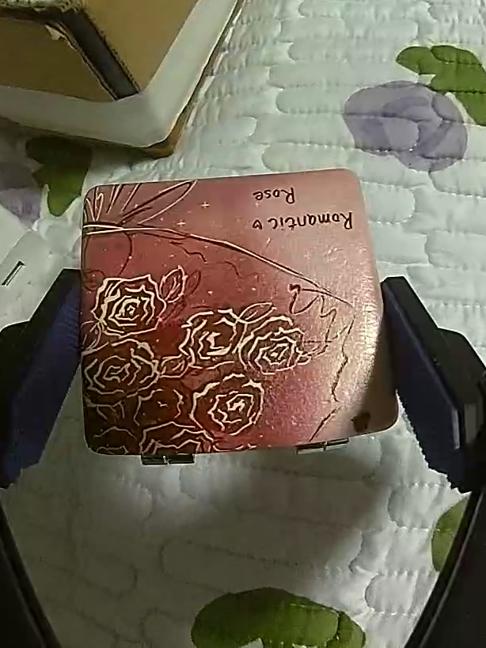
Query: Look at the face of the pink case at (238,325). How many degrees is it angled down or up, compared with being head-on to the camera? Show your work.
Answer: Normal (right, down, forward): [0.02, -0.15, -0.99]
Result: 9° up
